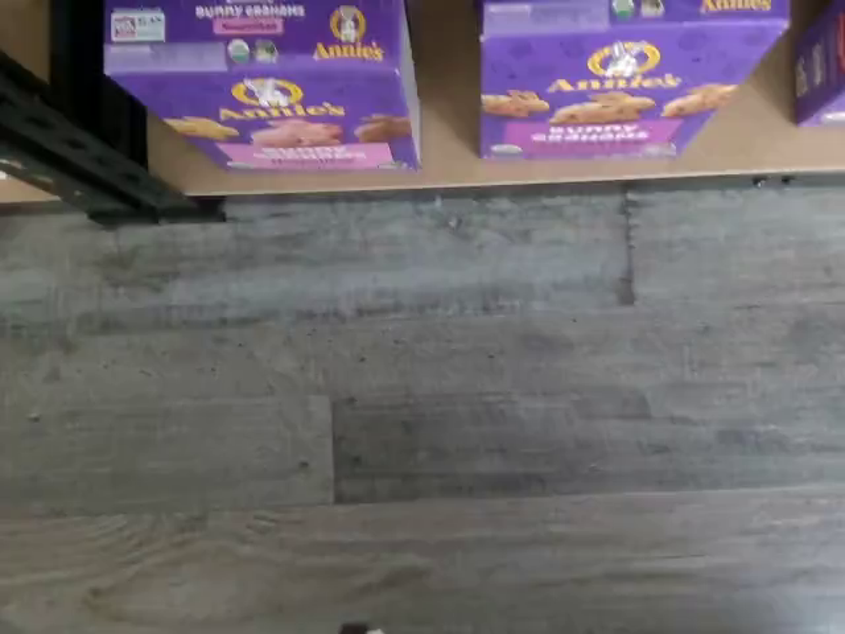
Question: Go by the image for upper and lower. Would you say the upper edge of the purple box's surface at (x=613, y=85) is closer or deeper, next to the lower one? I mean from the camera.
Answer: Closer

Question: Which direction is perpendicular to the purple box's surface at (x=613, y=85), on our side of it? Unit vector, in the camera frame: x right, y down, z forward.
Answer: [0.01, 0.99, -0.11]

